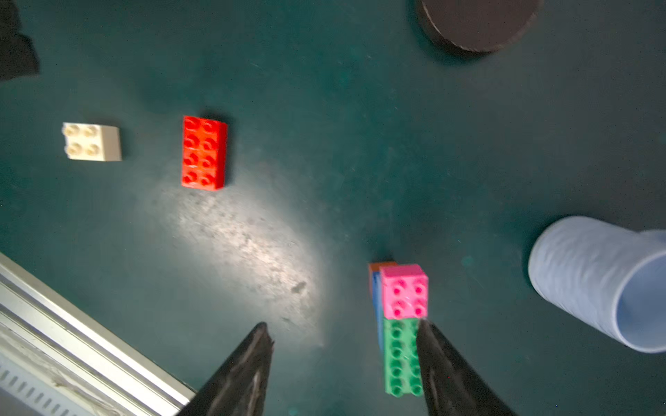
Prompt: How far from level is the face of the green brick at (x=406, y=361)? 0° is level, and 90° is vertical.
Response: 8°

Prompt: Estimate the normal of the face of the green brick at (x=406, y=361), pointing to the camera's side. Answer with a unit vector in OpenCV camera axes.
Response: [-0.02, 0.03, -1.00]

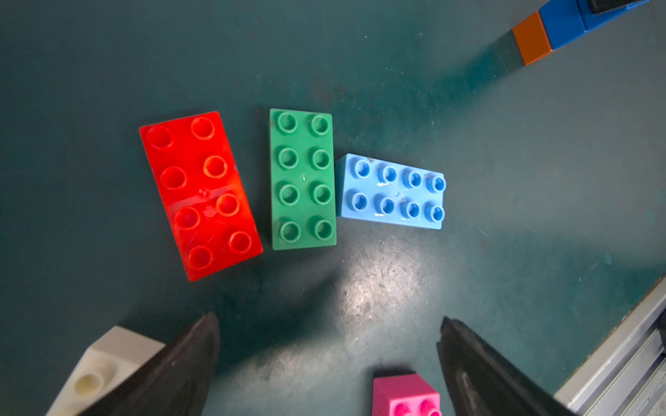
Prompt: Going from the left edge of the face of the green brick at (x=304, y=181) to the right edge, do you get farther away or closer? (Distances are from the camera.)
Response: Farther away

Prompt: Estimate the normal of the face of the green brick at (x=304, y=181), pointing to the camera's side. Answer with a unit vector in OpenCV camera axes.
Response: [0.26, -0.06, -0.96]

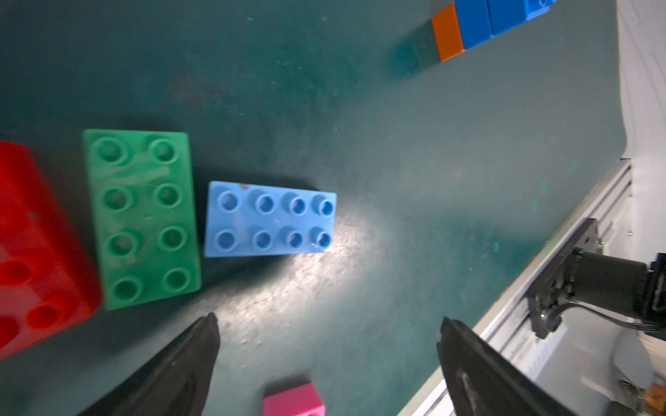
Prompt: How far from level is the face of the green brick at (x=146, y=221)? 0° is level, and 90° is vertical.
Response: 3°

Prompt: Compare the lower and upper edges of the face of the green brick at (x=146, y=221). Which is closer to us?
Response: The upper edge

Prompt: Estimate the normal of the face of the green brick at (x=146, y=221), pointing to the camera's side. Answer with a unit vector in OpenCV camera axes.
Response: [0.42, 0.10, -0.90]

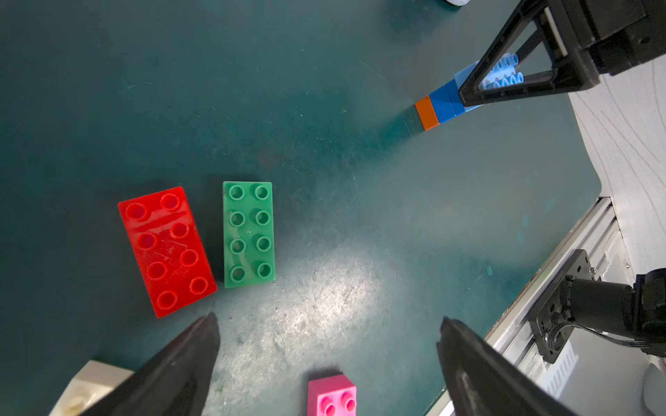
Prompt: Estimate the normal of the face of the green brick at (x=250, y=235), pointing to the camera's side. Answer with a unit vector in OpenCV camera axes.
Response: [0.39, -0.12, -0.91]

